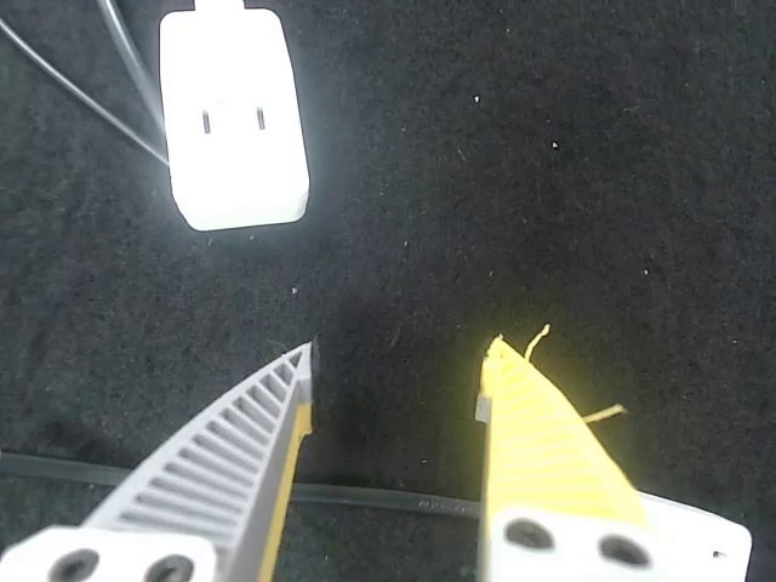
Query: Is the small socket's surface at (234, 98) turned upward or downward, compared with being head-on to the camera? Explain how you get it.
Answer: Normal (right, down, forward): [0.21, -0.17, -0.96]
Result: upward
